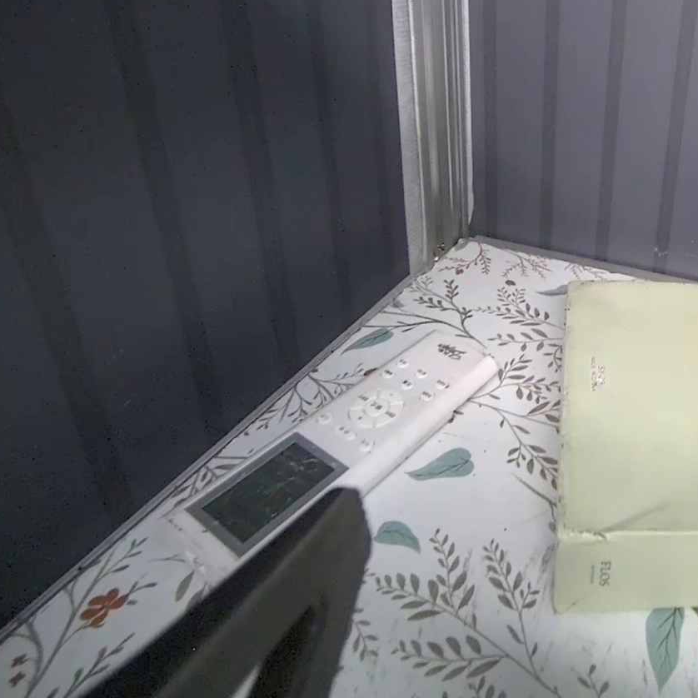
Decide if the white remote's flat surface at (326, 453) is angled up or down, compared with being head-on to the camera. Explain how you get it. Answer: Normal (right, down, forward): x=-0.13, y=-0.79, z=-0.60
Result: up
